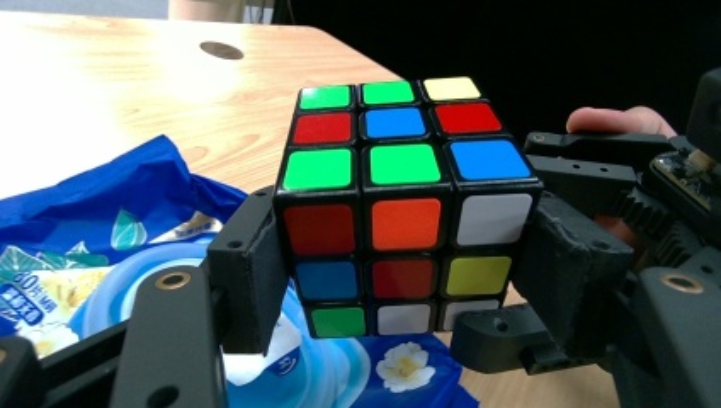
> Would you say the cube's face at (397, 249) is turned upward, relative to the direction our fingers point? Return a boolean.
False
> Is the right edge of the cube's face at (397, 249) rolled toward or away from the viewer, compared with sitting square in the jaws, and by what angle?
0°
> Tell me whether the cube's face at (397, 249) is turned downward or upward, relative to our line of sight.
Down
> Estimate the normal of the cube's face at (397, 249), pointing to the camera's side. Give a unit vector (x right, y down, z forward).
x=0.00, y=0.59, z=-0.81
